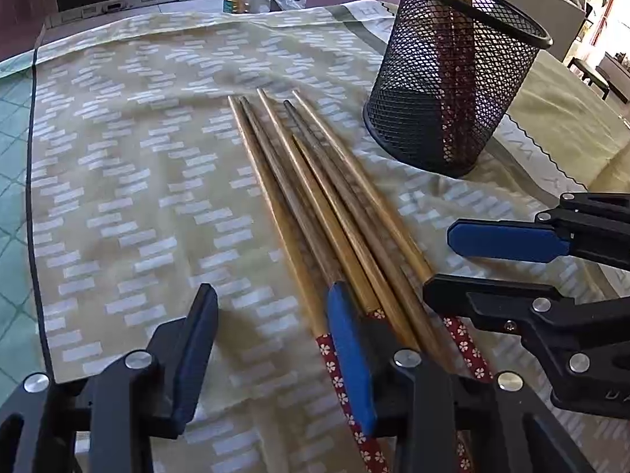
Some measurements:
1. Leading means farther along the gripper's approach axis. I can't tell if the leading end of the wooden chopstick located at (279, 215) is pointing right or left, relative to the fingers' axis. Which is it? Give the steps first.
Ends: upper (232, 96); lower (325, 335)
Axis, lower to upper (right, down, forward): [-0.36, -0.82, 0.45]
Fingers: [-0.12, -0.36, 0.93]
Result: Left.
